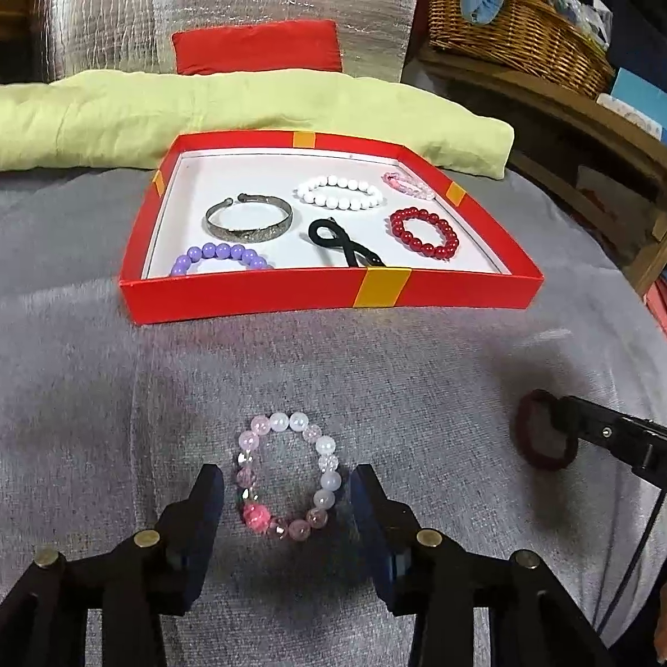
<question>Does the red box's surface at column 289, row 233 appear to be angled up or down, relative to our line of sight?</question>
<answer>Up</answer>
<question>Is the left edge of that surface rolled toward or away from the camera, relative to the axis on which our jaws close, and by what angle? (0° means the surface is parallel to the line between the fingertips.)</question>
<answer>2 deg toward the camera</answer>
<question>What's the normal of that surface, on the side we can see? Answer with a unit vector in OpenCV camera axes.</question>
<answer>[0.16, -0.68, -0.72]</answer>
